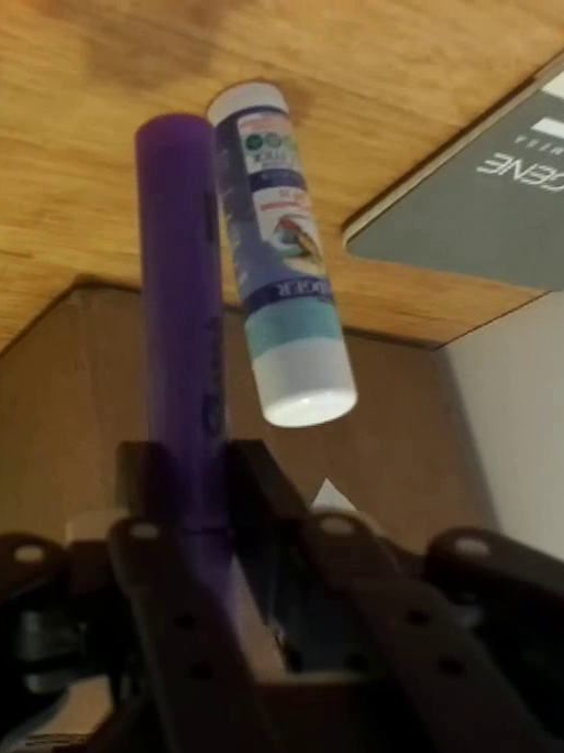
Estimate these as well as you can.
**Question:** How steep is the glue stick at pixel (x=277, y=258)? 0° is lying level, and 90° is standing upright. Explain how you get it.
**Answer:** Ends: upper (x=244, y=82); lower (x=308, y=425)
Axis, lower to upper (right, down, forward): (-0.17, -0.94, 0.29)
Up: (0.16, 0.92, -0.37)
Result: 85°

